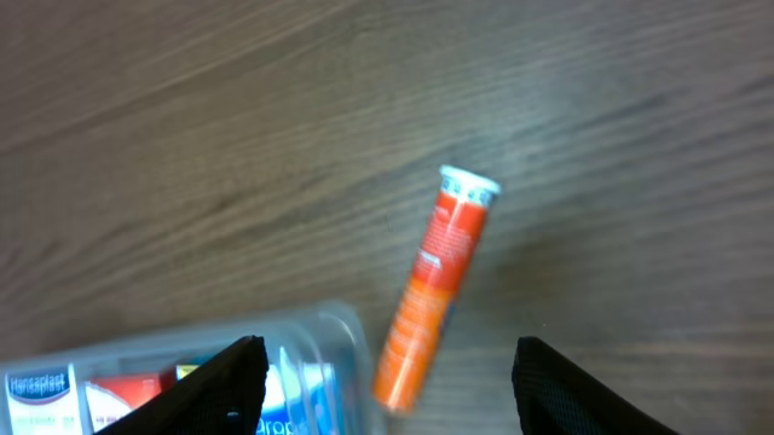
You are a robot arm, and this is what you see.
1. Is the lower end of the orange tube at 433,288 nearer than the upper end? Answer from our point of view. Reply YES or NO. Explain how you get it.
Ends: lower 388,409; upper 474,174
Axis, upper to lower (right, down, forward): (-0.31, 0.94, 0.17)
Result: NO
